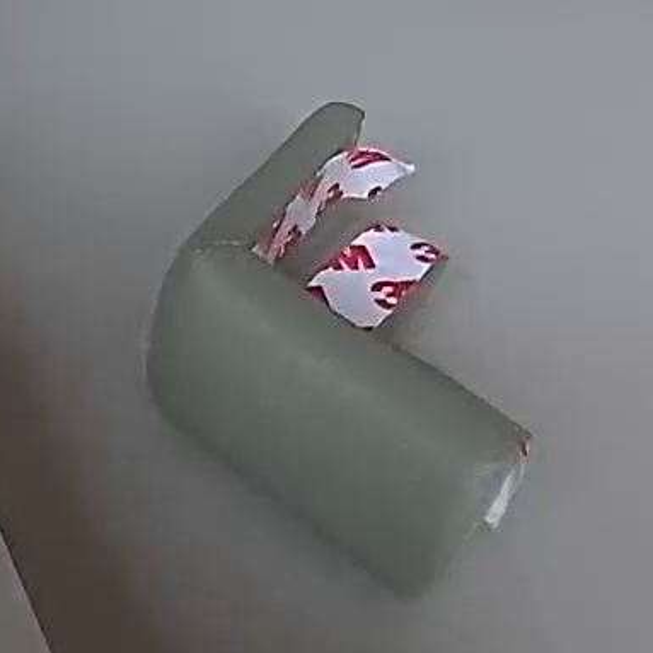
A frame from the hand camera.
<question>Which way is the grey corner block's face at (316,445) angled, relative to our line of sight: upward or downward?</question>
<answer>Downward</answer>
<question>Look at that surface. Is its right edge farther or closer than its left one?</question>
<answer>Closer</answer>
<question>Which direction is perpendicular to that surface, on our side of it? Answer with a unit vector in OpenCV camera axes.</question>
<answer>x=-0.51, y=0.44, z=-0.74</answer>
